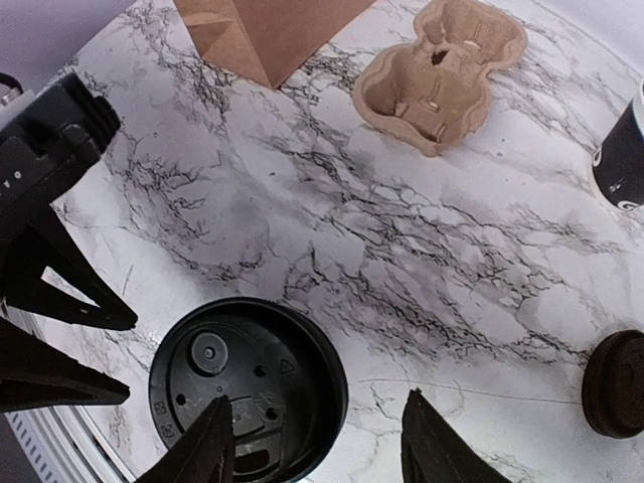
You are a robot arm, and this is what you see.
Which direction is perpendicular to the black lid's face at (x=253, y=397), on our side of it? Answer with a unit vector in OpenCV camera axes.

x=-0.12, y=-0.32, z=-0.94

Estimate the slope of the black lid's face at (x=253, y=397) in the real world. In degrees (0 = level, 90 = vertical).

2 degrees

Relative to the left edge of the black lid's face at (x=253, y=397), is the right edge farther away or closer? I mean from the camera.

closer

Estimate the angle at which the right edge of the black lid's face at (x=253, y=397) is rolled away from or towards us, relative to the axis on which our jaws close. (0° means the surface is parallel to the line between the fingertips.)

towards us by 8 degrees

